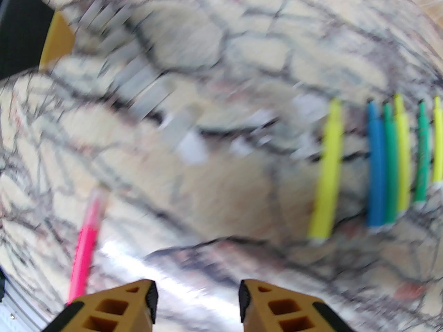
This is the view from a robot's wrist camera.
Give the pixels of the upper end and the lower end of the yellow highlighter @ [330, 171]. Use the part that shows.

[333, 98] and [318, 244]

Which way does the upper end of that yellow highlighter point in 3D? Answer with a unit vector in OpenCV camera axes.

x=0.21, y=-0.96, z=0.18

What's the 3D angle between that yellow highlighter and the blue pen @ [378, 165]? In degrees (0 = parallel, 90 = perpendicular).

8 degrees

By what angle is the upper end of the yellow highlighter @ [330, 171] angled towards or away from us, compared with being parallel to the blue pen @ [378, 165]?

5 degrees away from us

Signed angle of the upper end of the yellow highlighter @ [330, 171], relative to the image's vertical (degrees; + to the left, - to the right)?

-6

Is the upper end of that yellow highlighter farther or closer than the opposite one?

Farther

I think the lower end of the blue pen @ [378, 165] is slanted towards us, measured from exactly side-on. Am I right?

Yep

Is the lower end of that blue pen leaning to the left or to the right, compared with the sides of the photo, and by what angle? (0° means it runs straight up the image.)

2 degrees to the right

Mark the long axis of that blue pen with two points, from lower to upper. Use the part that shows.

[374, 231] and [371, 99]

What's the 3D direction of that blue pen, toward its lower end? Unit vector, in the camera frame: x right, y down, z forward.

x=-0.08, y=0.99, z=-0.14

